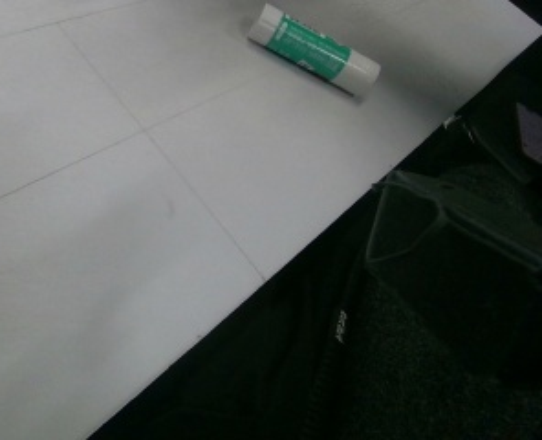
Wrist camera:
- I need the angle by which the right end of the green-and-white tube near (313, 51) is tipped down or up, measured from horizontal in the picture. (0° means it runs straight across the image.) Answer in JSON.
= {"direction": "down", "degrees": 28}
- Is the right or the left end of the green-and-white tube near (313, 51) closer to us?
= the left end
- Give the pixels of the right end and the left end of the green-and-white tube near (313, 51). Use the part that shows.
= (373, 84) and (255, 20)
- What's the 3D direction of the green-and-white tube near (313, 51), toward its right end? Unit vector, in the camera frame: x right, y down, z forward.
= (0.84, 0.43, 0.33)
